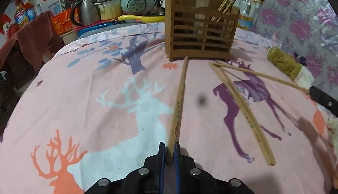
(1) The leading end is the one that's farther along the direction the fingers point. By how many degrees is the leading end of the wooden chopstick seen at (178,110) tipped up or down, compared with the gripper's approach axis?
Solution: 35° up
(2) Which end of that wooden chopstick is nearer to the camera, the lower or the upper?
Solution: the lower end
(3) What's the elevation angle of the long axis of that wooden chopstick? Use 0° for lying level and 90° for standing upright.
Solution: 1°
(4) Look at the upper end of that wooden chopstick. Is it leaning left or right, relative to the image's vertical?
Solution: right
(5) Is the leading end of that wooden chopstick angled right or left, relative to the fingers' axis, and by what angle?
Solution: 12° right
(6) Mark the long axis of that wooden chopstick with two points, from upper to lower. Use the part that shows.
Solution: (186,56) and (168,163)
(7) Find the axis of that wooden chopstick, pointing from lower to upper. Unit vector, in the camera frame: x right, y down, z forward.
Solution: x=0.17, y=-0.68, z=0.72
